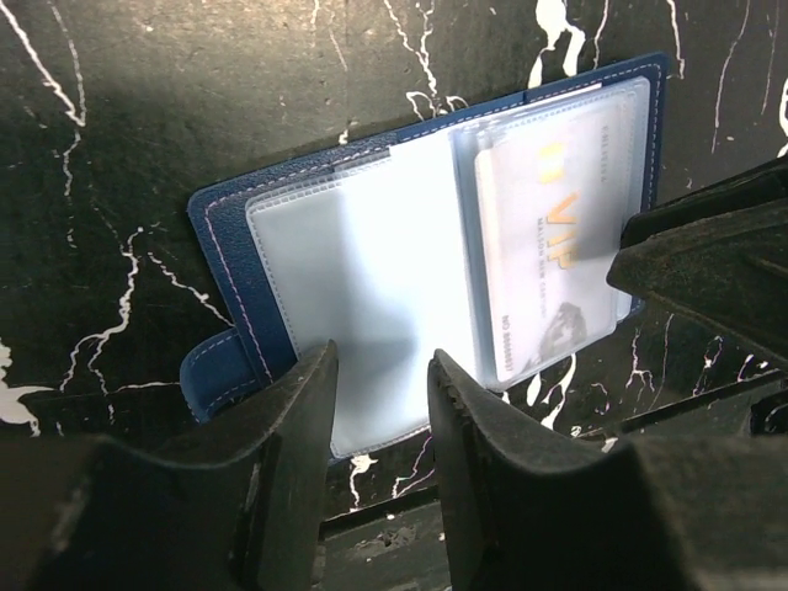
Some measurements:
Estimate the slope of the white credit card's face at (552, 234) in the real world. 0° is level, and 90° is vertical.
3°
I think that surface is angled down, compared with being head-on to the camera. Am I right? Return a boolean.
True
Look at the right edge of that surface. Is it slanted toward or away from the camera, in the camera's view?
Away
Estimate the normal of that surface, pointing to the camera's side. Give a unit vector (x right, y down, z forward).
[0.46, 0.38, -0.81]
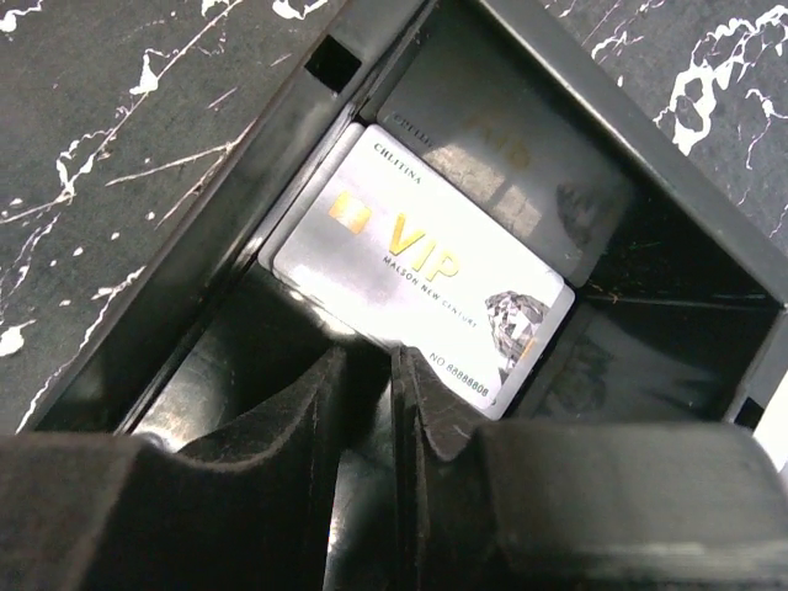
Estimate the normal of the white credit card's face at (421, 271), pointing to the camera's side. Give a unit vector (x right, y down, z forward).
[0.27, 0.06, -0.96]
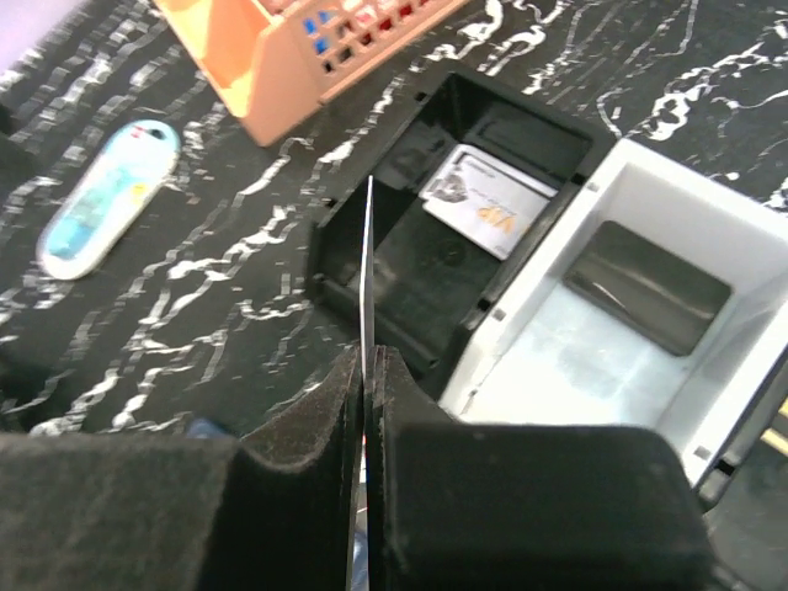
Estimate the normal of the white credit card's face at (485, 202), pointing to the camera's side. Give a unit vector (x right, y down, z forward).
[-0.21, -0.29, -0.93]
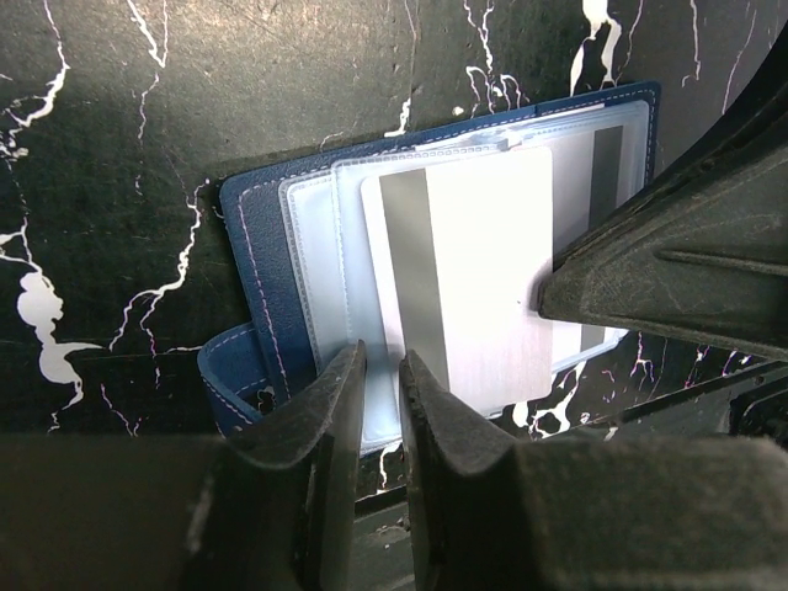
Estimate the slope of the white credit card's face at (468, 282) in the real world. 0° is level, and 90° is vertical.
14°
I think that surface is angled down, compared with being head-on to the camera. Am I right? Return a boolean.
True
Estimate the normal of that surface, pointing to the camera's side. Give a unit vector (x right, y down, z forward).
[0.26, 0.37, -0.89]
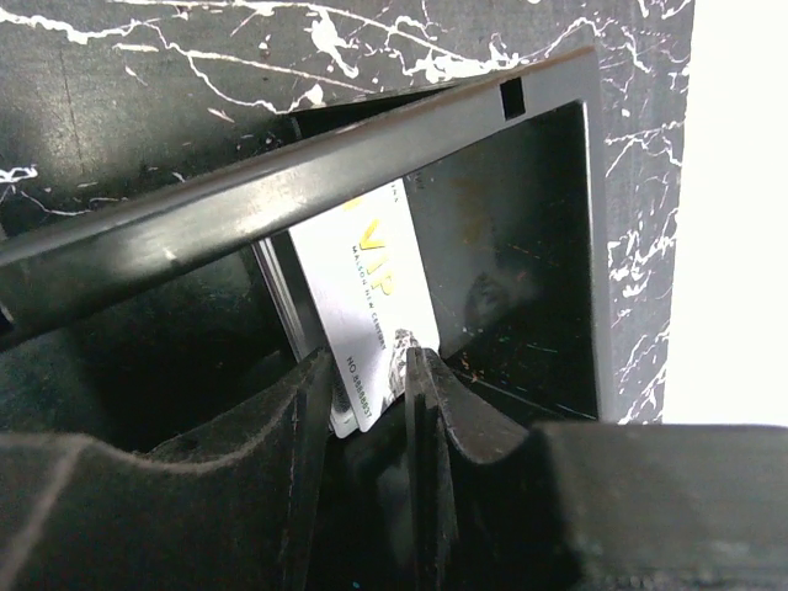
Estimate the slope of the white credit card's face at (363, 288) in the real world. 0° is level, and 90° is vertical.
5°
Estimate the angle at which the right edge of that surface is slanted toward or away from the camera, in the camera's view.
42° away
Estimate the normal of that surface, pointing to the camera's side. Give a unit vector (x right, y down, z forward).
[0.70, 0.21, -0.68]
